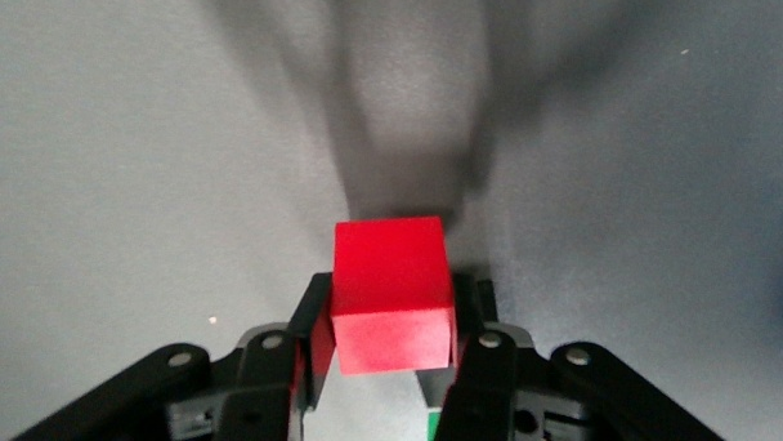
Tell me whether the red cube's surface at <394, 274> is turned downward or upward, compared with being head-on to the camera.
Up.
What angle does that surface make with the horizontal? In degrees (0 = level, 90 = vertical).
85 deg.
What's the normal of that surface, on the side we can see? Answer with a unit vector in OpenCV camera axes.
x=-0.01, y=-0.64, z=-0.77
